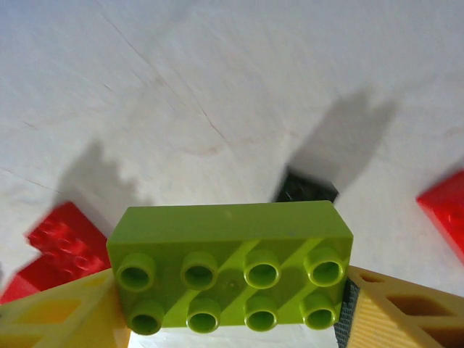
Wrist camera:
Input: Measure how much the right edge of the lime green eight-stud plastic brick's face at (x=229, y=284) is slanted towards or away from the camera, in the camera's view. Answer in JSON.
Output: {"direction": "away", "degrees": 2}
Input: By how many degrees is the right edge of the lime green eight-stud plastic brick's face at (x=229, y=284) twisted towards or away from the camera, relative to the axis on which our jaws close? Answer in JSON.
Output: {"direction": "away", "degrees": 2}
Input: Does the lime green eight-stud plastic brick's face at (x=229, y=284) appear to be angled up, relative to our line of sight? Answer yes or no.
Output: no
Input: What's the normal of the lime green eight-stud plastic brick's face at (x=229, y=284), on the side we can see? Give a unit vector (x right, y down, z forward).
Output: (0.04, 0.35, -0.94)
